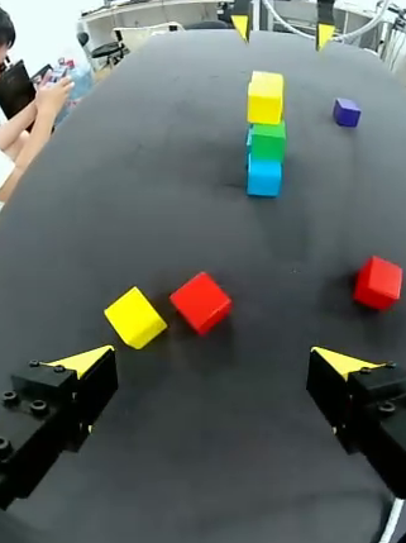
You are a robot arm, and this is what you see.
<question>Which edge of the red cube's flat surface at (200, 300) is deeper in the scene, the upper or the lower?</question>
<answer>the upper edge</answer>
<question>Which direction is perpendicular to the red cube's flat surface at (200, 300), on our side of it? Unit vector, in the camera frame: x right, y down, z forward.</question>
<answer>(-0.09, -0.41, -0.91)</answer>
